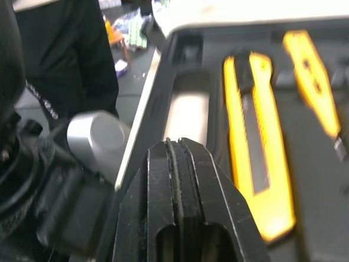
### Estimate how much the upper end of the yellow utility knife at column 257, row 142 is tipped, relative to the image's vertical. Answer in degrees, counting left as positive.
9

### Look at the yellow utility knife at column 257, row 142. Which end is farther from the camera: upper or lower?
Upper.

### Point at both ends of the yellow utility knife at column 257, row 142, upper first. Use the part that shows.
column 243, row 53 and column 272, row 242

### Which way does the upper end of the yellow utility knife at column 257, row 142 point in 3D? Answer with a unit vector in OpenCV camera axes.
[0.10, -0.80, 0.60]

